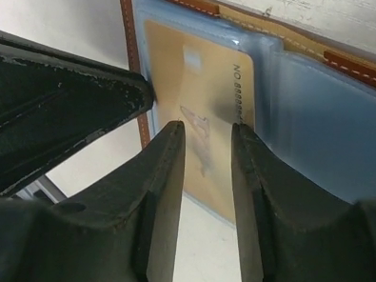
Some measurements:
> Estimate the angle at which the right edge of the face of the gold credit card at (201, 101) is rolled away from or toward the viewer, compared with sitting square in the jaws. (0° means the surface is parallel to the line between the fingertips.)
43 degrees toward
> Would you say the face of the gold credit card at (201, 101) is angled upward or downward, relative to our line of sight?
down
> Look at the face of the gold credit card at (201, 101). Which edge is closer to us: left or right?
right
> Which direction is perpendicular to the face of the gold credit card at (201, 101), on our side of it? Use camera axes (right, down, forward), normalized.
(-0.71, 0.48, -0.51)
